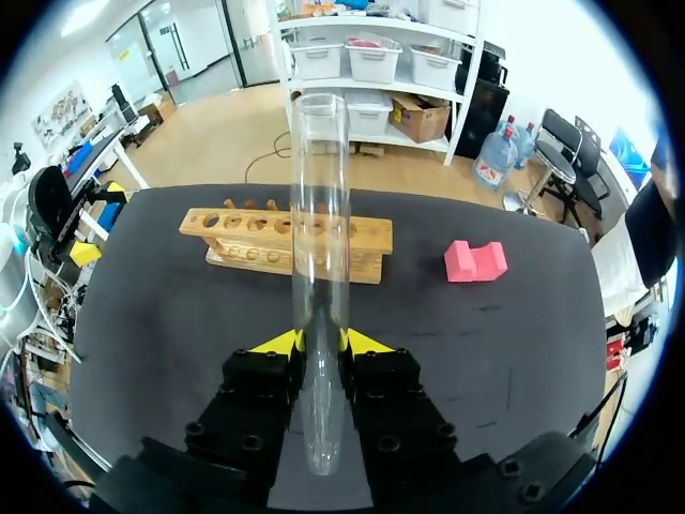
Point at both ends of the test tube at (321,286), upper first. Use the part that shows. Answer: (320,93) and (326,474)
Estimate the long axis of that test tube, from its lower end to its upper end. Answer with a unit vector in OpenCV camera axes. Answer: (-0.01, -1.00, 0.01)
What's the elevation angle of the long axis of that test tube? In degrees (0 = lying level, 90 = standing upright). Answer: 26 degrees
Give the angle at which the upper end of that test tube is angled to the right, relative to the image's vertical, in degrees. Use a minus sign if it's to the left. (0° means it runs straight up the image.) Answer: -1
